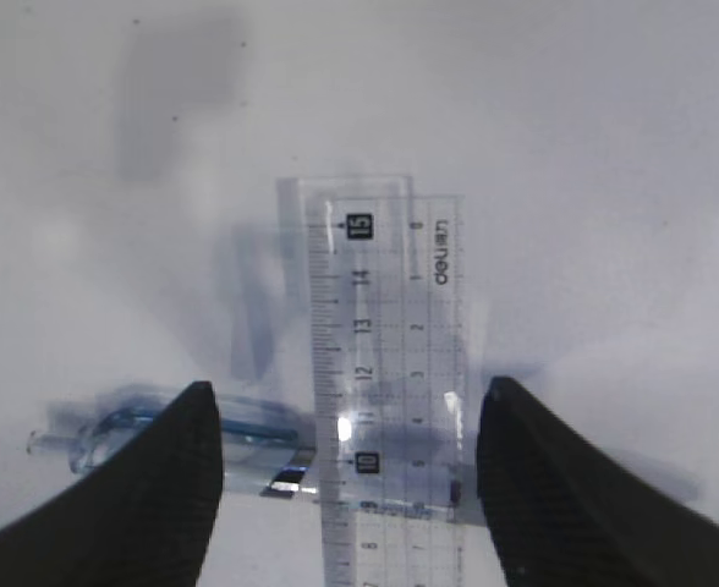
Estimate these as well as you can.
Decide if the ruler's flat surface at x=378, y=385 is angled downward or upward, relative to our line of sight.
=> downward
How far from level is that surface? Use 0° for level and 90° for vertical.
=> 8°
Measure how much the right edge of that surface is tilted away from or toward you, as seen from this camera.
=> 0°
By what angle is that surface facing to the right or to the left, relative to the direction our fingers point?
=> to the left by 4°
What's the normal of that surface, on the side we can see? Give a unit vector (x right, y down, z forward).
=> x=-0.03, y=0.32, z=-0.95
